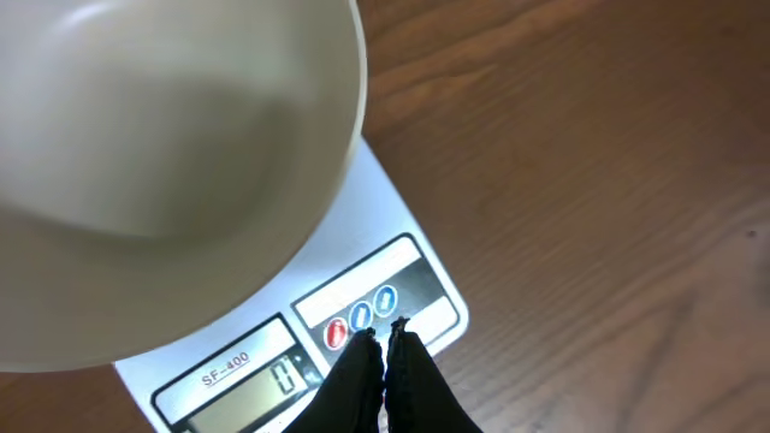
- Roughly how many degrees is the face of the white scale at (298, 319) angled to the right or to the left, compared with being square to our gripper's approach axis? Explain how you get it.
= Normal (right, down, forward): (0.17, -0.03, -0.99)
Fingers: (0.01, -0.44, 0.90)
Result: to the right by 11 degrees
